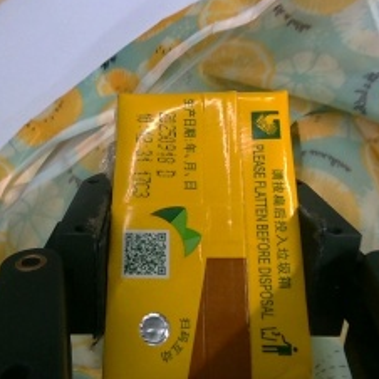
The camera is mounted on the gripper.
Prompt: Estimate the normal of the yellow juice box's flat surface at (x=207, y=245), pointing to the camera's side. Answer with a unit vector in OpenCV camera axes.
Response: [0.06, -0.28, -0.96]

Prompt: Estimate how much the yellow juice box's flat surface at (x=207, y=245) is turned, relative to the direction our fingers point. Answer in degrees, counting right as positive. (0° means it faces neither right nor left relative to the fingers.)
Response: -2

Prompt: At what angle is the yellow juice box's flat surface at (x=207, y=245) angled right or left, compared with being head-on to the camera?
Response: 6° right

